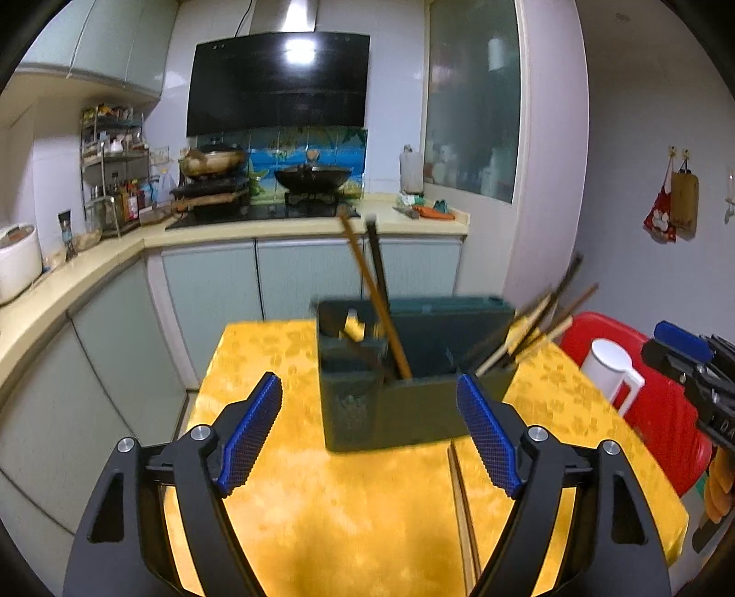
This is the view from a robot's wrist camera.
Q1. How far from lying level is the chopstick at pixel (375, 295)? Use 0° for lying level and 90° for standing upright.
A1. 66°.

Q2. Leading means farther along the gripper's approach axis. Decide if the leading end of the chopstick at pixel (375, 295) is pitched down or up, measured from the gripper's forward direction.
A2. Down.

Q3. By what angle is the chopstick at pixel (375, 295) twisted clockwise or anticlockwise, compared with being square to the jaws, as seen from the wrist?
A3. 22° anticlockwise.

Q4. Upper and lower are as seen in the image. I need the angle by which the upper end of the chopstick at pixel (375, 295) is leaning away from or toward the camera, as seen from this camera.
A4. 34° toward the camera.

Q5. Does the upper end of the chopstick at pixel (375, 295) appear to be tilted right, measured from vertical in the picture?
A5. No.

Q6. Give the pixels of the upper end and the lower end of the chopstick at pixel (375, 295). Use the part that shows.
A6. (339, 211) and (409, 379)

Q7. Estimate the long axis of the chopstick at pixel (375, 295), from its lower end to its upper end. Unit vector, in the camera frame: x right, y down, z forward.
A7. x=-0.35, y=-0.79, z=-0.50

